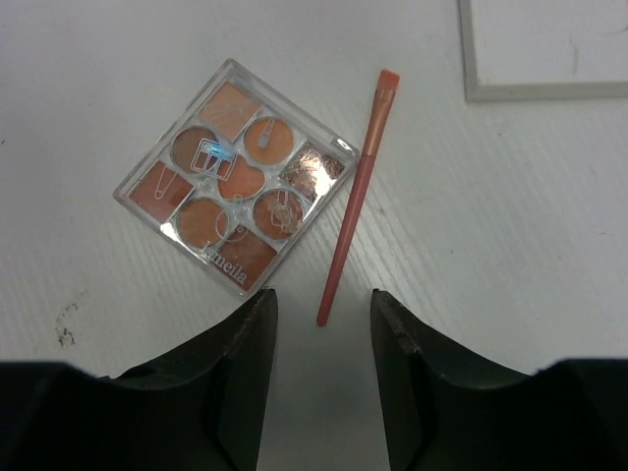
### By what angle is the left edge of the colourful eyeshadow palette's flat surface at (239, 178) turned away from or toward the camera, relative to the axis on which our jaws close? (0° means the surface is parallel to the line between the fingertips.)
0 degrees

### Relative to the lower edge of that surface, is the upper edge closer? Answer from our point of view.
Nope

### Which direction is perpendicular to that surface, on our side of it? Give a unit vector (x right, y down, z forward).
x=-0.03, y=-0.16, z=-0.99

